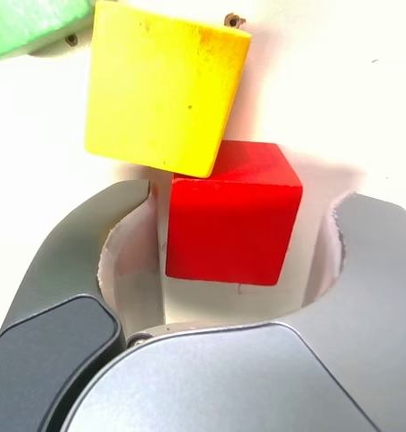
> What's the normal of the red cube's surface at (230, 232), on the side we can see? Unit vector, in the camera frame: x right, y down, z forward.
x=0.00, y=0.42, z=-0.91
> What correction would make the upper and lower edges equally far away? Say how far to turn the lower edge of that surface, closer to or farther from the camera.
Turn it closer to the camera by 27°.
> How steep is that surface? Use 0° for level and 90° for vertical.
6°.
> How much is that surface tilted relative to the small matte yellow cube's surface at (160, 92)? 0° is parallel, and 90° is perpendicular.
3°.
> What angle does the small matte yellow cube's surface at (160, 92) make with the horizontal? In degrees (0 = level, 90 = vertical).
2°.
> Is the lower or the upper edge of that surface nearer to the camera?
Upper.
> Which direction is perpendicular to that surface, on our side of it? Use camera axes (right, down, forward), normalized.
x=0.01, y=0.47, z=-0.88
